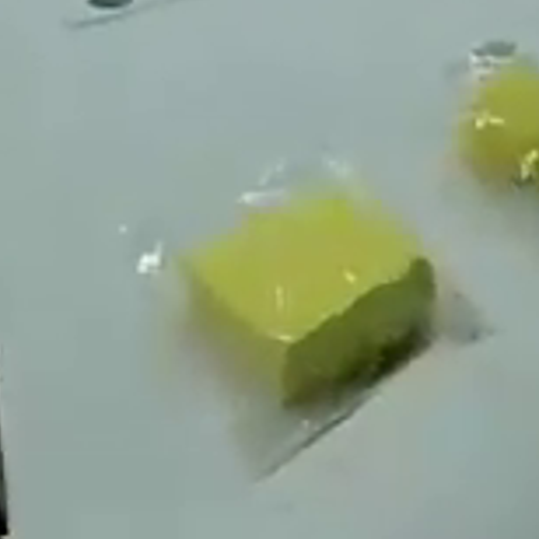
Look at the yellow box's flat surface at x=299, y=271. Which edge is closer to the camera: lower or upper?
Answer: Lower
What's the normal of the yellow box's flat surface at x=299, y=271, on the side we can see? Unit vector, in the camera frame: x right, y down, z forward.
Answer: [-0.07, -0.71, -0.70]
